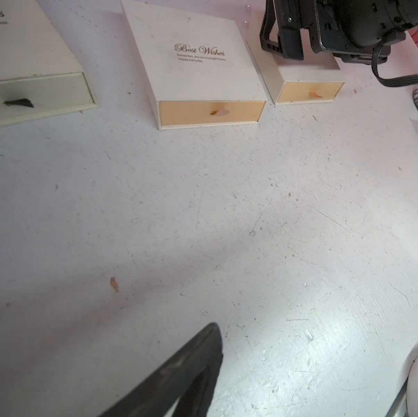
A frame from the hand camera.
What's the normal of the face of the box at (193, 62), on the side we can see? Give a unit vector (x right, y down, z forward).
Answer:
[0.08, -0.34, -0.94]
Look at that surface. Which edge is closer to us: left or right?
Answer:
left
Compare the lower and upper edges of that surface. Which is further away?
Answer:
upper
